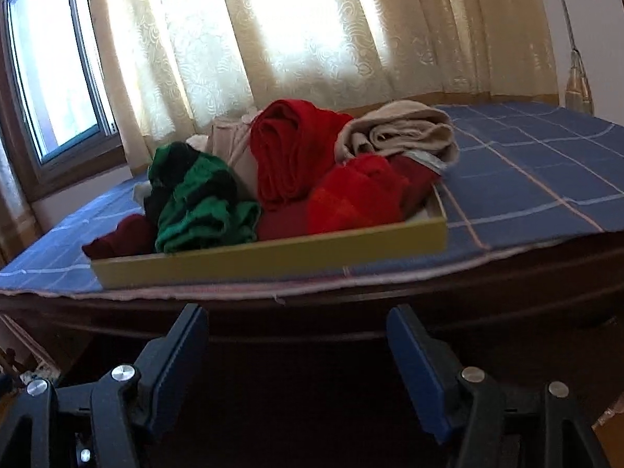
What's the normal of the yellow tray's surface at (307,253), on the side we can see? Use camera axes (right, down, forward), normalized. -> (-0.13, 0.48, -0.87)
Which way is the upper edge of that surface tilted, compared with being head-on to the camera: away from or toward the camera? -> Toward the camera.
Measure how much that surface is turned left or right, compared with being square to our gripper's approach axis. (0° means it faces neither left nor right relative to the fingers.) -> Left by 10 degrees.
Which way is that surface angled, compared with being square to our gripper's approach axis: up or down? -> Down.
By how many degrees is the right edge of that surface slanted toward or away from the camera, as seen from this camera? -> Toward the camera by 10 degrees.
